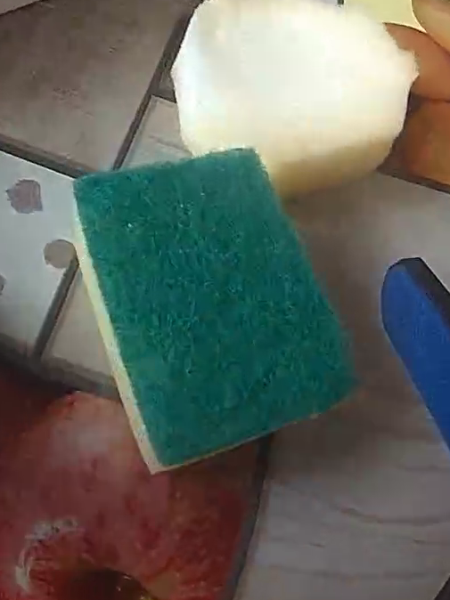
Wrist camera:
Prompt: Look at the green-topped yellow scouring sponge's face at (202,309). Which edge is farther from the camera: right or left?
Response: Right.

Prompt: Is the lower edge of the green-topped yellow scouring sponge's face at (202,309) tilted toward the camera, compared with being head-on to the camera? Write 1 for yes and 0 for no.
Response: 1

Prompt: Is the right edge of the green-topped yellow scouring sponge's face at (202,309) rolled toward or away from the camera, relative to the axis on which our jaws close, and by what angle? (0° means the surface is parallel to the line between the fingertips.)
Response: 9 degrees away.

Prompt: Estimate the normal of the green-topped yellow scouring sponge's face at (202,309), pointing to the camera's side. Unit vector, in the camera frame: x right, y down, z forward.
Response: x=0.25, y=-0.31, z=-0.92

